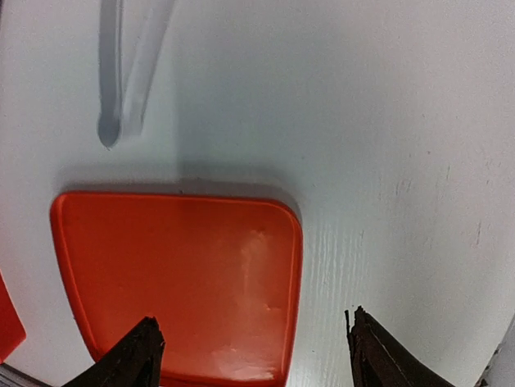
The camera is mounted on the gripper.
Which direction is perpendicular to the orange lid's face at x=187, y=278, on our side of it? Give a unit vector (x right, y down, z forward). x=-0.05, y=0.25, z=-0.97
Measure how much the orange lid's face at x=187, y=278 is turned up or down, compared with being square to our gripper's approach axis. 13 deg up.
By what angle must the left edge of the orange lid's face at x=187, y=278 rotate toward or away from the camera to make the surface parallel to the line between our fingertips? Turn it 4 deg toward the camera.
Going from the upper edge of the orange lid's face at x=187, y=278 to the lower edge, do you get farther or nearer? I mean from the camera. Farther.
